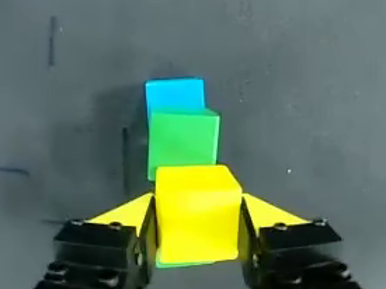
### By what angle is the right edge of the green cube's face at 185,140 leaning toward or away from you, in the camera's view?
5 degrees away.

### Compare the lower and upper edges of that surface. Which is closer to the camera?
Upper.

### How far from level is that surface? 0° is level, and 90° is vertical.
1 degree.

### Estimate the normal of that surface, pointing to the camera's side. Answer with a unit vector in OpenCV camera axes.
[0.11, 0.22, -0.97]

